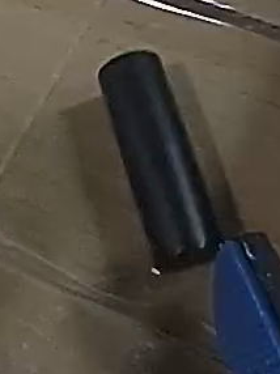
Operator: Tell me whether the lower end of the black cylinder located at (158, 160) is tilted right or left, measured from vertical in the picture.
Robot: Right.
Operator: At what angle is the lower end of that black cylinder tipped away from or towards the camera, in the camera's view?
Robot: 20 degrees towards.
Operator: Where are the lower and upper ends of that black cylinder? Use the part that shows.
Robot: (193, 266) and (123, 54)
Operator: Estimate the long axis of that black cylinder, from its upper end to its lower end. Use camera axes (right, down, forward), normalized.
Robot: [0.29, 0.91, -0.31]
